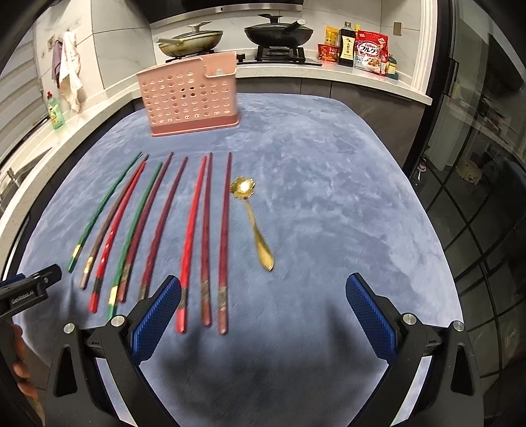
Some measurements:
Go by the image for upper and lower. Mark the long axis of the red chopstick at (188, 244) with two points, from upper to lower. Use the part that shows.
(205, 155) and (181, 333)
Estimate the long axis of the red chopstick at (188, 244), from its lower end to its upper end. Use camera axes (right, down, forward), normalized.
(-0.09, -0.75, 0.65)
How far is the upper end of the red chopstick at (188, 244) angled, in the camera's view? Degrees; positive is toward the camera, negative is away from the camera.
-39
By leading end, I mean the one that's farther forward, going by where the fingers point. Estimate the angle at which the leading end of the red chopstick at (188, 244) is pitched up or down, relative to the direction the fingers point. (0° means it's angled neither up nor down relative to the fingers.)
up by 36 degrees
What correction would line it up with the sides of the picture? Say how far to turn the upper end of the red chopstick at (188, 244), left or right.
turn it left by 8 degrees
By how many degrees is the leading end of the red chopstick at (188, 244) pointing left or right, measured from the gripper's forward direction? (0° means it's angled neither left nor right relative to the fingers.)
left by 7 degrees
